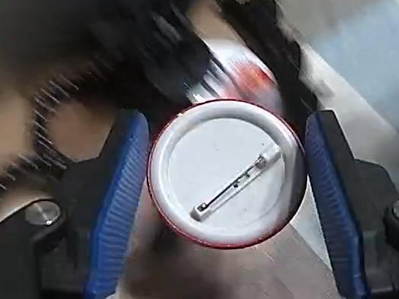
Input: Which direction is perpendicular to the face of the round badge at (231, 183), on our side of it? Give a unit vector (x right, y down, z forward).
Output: (-0.04, -0.36, -0.93)
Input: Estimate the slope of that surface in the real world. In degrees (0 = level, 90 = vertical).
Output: 6 deg
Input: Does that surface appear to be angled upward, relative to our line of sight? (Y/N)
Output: Y
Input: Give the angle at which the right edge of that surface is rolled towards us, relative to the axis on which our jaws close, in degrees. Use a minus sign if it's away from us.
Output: 0
